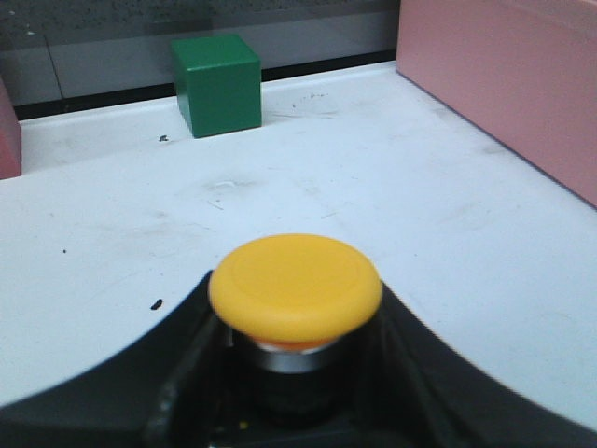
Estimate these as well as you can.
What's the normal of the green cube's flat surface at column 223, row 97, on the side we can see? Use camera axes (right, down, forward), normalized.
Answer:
x=0.38, y=0.64, z=-0.67
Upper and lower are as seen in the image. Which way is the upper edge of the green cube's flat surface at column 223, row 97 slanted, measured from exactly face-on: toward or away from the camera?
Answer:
Toward.
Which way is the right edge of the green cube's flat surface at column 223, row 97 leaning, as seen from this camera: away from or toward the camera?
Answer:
Away.
